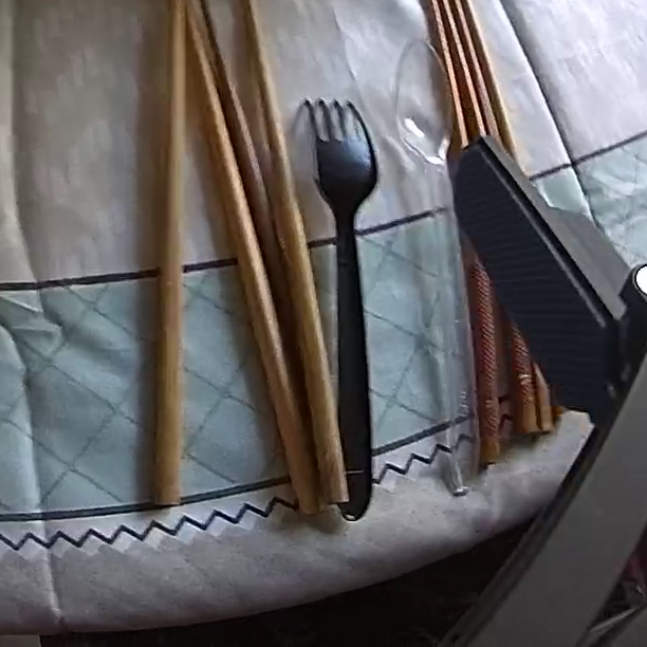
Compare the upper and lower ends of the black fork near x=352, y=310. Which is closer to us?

lower

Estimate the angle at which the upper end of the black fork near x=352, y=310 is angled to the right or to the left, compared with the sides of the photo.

left by 2 deg

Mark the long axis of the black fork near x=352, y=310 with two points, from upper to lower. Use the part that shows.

x=337, y=97 and x=354, y=519

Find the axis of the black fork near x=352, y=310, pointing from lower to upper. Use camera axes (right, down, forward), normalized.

x=-0.04, y=-0.99, z=0.16

